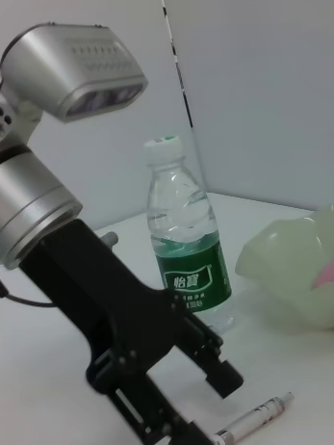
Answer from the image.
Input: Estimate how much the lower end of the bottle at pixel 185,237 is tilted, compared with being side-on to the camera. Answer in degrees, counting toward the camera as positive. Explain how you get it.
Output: Ends: lower 215,335; upper 154,139
Axis, upper to lower (right, down, forward): (0.30, 0.94, 0.14)
Result: -10
